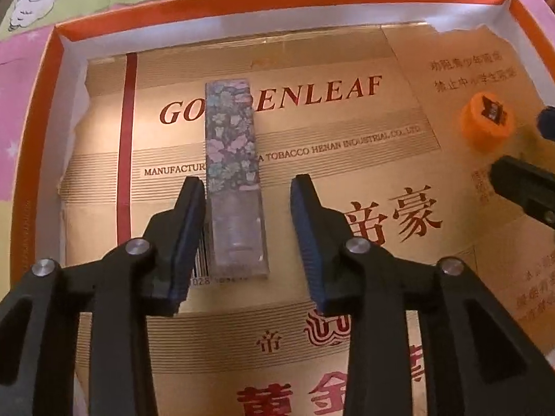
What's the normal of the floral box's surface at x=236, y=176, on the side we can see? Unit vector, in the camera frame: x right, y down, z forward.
x=0.07, y=-0.27, z=-0.96
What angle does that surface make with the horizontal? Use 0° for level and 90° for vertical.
2°
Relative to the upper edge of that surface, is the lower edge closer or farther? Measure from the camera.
Closer
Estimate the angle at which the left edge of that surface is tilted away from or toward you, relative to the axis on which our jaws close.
1° away
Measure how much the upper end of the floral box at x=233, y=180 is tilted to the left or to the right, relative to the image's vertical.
4° left
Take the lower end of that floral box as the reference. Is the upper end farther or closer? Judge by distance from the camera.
Farther
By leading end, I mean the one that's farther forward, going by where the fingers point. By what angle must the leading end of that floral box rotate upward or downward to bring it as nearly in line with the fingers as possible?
Turn it 40° down
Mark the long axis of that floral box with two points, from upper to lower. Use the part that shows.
x=226, y=79 and x=240, y=279
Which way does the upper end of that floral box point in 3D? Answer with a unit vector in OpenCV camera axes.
x=-0.12, y=-0.96, z=0.26
